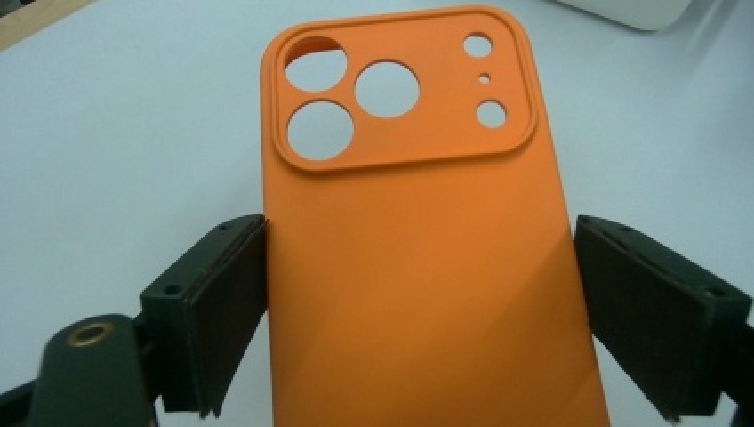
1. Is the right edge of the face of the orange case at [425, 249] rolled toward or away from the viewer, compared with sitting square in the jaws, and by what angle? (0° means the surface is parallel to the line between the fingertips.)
toward by 1 degree
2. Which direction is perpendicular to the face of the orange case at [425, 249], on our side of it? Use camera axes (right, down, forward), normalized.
[-0.02, -0.17, -0.98]
